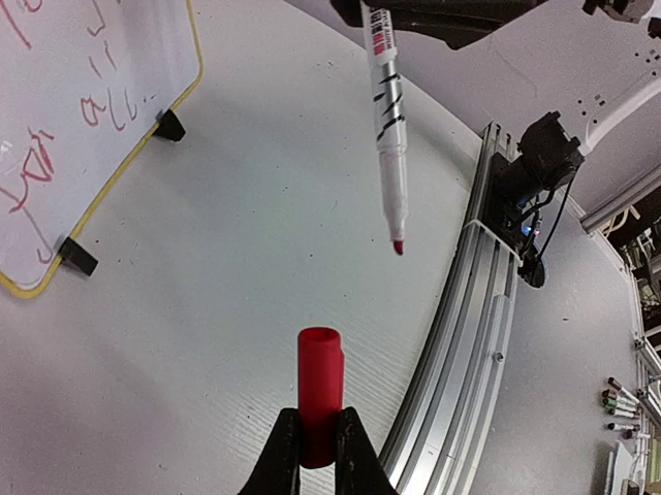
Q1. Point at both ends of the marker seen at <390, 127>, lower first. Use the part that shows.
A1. <400, 255> and <373, 1>

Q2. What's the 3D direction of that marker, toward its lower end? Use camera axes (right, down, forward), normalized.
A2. [0.07, 1.00, 0.06]

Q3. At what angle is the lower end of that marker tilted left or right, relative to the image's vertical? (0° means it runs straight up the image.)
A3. 6° right

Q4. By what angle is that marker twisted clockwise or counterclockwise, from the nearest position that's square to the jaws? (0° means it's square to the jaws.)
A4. 4° counterclockwise

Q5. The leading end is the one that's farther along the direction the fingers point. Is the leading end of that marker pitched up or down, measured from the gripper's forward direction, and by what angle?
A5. 67° up

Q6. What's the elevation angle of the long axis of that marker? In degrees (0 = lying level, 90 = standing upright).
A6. 30°

